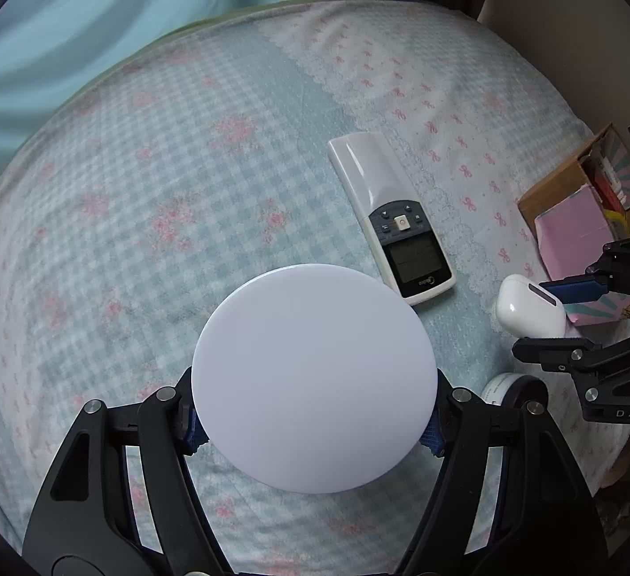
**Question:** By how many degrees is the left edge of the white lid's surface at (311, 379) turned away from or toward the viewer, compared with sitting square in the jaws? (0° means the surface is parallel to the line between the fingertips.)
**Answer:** Toward the viewer by 1 degree

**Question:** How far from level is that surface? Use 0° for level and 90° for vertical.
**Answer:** 1 degree

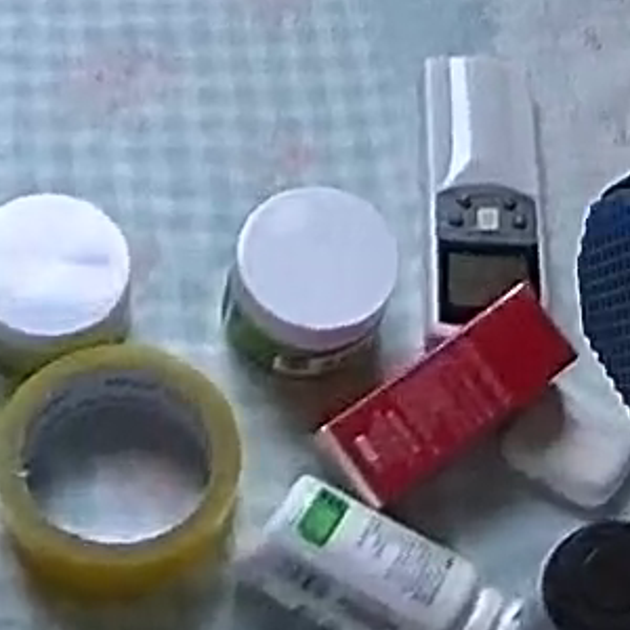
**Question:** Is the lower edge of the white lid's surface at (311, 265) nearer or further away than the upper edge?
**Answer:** Nearer

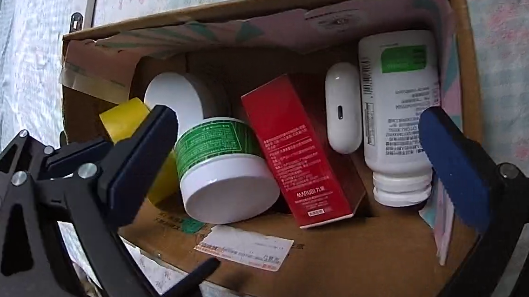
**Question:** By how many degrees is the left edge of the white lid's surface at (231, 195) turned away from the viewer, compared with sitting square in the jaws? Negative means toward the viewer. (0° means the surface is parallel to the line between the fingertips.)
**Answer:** -20

